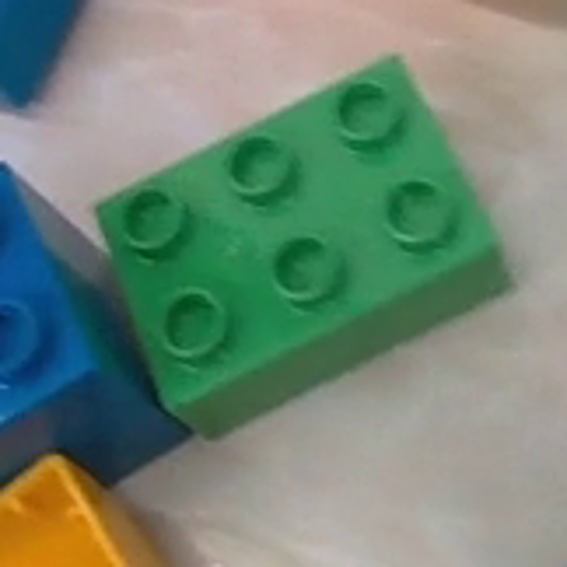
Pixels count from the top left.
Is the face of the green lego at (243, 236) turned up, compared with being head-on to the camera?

yes

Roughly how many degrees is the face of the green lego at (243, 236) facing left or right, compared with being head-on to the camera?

16 deg left

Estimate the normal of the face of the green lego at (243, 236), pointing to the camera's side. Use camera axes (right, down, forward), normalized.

x=-0.23, y=-0.28, z=-0.93

